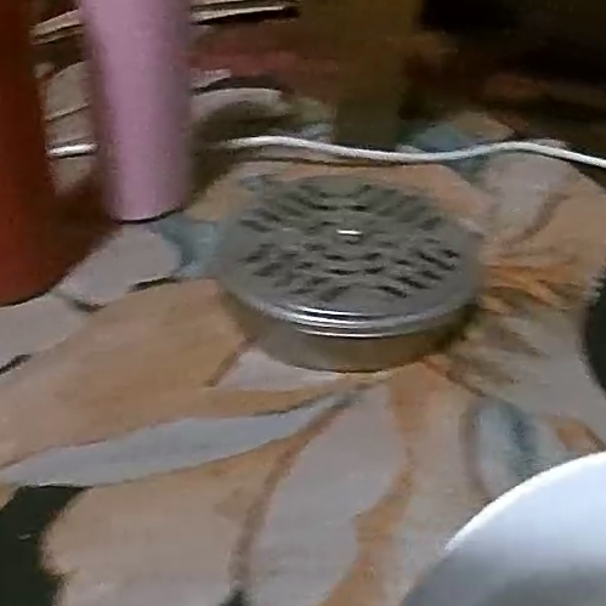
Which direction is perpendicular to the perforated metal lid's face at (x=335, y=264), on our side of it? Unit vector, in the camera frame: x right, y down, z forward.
[0.04, -0.76, -0.65]
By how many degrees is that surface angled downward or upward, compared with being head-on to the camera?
52 deg up
